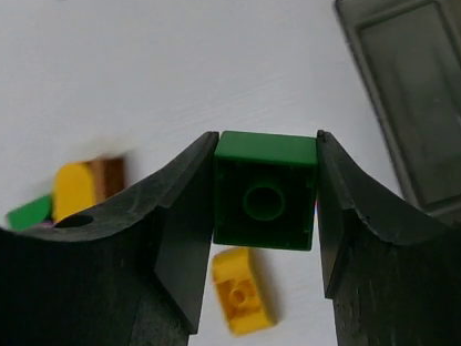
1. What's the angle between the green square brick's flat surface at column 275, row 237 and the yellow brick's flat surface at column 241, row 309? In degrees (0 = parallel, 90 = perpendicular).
26°
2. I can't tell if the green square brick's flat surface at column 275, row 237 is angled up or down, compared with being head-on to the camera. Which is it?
down
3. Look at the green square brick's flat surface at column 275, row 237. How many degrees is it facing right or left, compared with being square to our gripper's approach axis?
left by 3°
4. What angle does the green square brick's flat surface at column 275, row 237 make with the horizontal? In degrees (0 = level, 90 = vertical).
26°
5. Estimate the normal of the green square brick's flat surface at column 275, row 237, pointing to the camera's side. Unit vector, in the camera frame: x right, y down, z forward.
x=-0.16, y=0.49, z=-0.86
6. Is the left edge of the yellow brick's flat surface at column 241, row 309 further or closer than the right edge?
further
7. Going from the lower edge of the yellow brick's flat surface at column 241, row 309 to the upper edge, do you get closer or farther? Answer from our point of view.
closer
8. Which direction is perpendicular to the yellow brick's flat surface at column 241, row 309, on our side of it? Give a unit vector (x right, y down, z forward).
x=-0.39, y=0.11, z=-0.91
